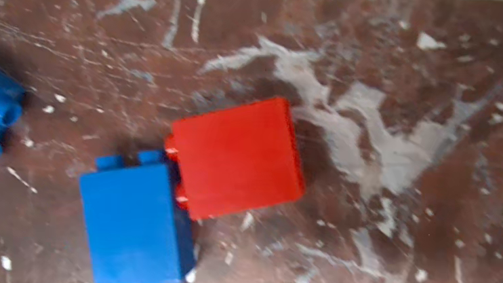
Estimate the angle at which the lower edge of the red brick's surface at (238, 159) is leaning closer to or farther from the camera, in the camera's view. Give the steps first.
Normal (right, down, forward): x=-0.21, y=0.02, z=-0.98
Result: farther by 3°
